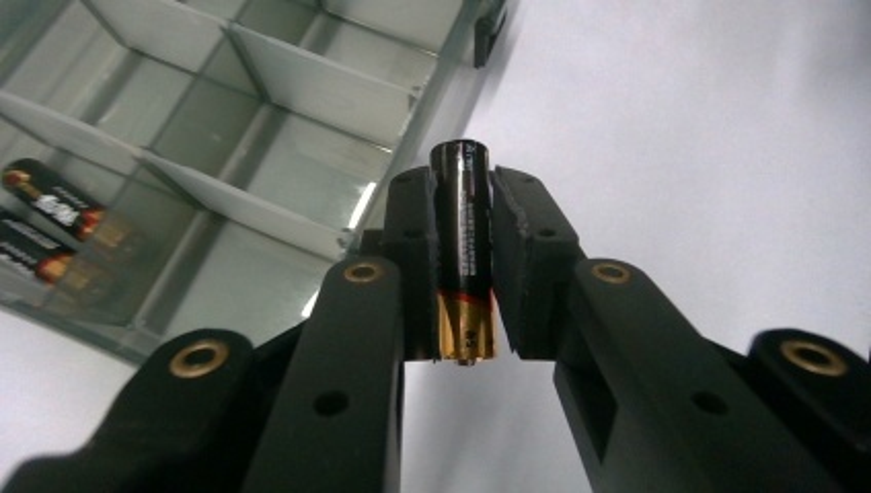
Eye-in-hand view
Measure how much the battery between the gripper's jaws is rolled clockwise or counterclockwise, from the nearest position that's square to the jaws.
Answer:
CCW by 1°
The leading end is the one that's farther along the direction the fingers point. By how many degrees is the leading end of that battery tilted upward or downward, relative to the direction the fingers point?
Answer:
Up by 61°
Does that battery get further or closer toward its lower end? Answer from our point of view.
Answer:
Closer
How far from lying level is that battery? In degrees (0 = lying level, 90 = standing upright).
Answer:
5°
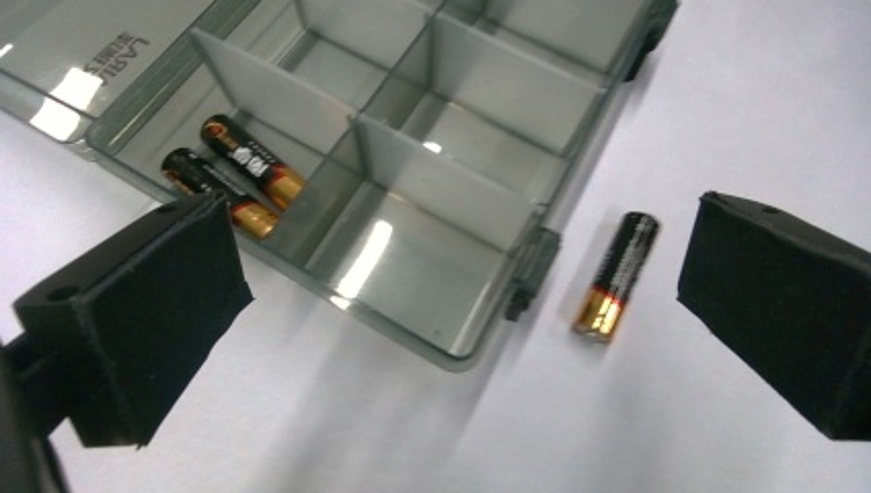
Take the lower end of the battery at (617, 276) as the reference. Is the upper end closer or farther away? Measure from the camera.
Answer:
Farther away
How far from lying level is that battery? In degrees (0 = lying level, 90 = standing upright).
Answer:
2°
